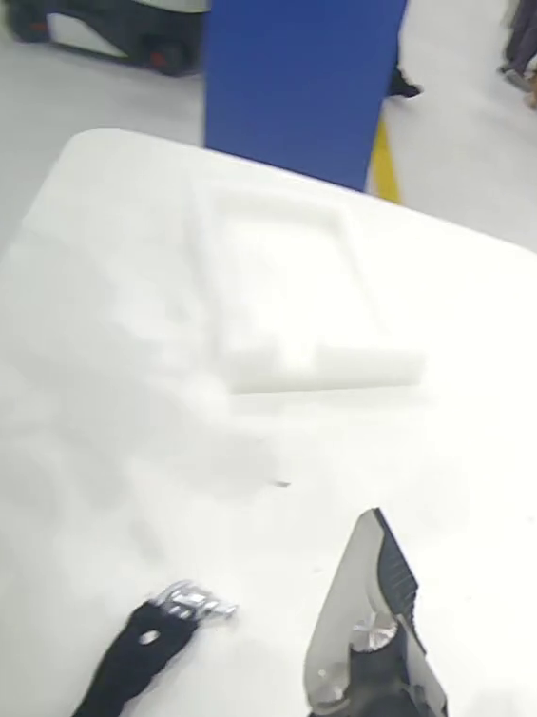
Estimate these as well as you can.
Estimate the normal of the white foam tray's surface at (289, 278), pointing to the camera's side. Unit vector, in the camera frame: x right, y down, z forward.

x=0.17, y=-0.74, z=-0.65

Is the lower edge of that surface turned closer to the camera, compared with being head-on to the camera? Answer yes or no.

Yes.

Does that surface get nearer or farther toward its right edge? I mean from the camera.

Farther.

